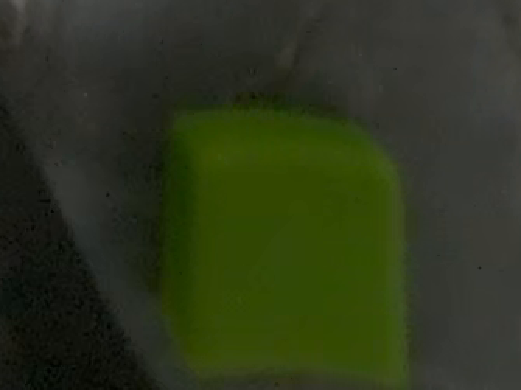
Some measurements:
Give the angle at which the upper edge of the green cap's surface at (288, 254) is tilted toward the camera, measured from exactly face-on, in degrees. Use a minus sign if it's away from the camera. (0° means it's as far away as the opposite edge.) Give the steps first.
Normal (right, down, forward): x=0.31, y=0.41, z=-0.86
Result: 28
